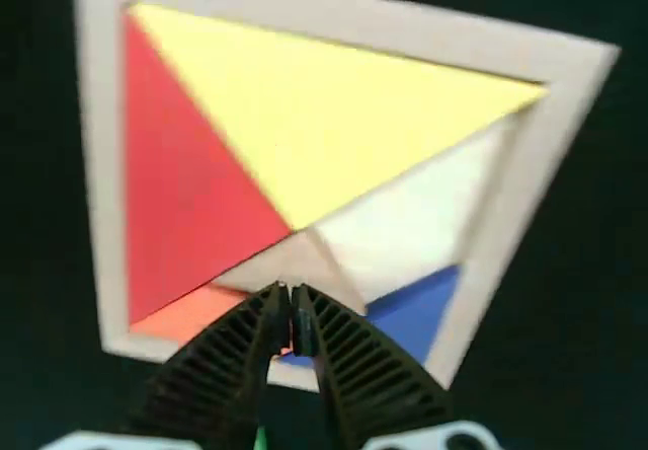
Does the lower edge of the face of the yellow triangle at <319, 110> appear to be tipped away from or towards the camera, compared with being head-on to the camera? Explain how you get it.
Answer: Normal (right, down, forward): (-0.14, 0.46, -0.88)
Result: away
